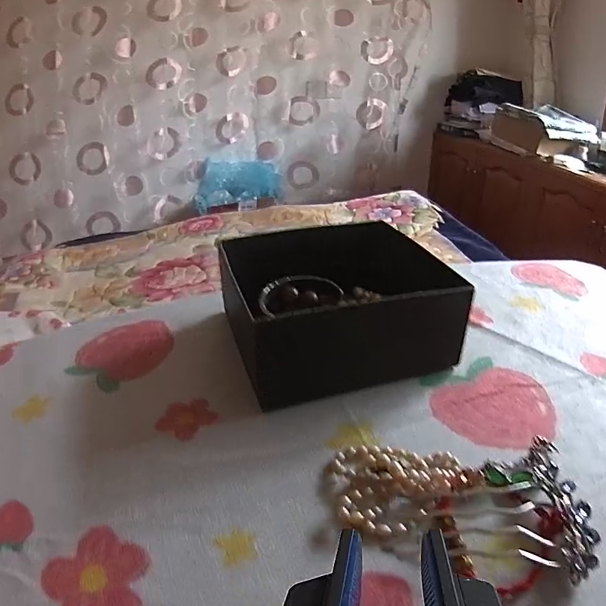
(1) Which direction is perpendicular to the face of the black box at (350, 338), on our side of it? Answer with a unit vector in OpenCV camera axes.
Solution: (0.29, 0.43, -0.85)
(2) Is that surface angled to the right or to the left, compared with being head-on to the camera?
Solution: right
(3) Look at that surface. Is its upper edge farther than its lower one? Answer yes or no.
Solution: no
